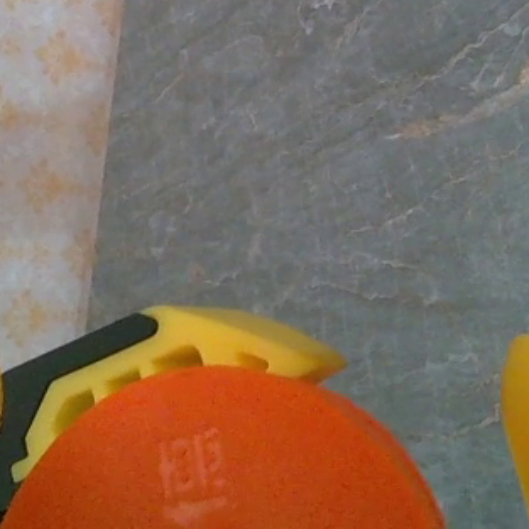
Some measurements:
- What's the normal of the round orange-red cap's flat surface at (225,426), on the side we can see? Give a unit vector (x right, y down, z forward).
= [-0.23, -0.42, -0.88]
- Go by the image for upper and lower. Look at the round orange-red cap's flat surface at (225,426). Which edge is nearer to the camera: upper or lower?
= the lower edge
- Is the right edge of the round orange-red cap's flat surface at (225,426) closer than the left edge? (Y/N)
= Y
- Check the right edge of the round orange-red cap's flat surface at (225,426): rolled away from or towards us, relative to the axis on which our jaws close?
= towards us
